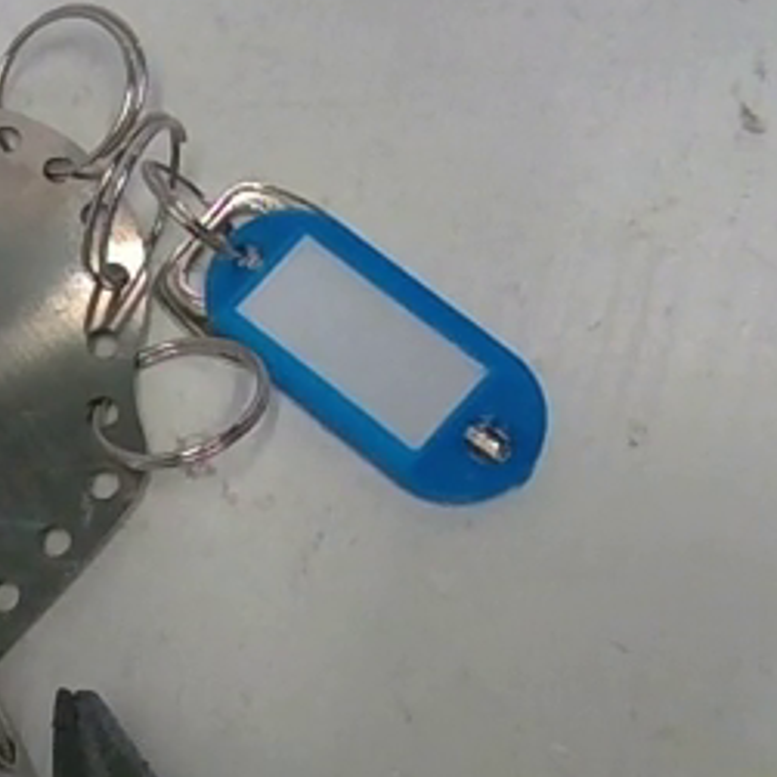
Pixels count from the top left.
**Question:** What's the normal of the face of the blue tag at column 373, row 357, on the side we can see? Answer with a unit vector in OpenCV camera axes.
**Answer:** (0.15, -0.39, -0.91)

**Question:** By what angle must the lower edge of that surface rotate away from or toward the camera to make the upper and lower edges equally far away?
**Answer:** Turn it away from the camera by 25°.

